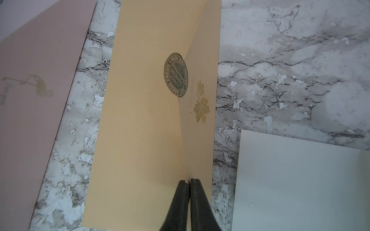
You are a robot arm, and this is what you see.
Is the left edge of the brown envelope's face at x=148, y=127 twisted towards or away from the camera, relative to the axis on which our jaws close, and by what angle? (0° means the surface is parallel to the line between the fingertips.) 2° towards
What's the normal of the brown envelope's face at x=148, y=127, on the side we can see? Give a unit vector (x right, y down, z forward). [0.03, -0.13, -0.99]
